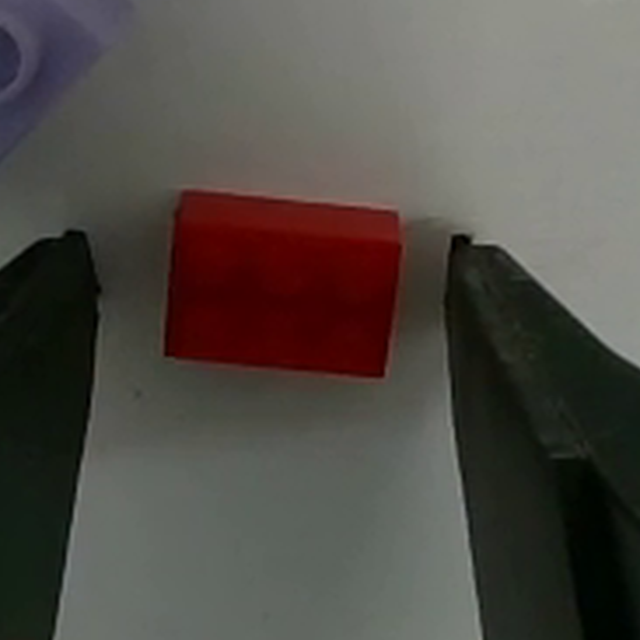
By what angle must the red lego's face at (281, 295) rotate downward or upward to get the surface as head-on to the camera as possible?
Turn it up by 20 deg.
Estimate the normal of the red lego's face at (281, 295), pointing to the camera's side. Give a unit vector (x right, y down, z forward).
(0.02, 0.35, -0.93)
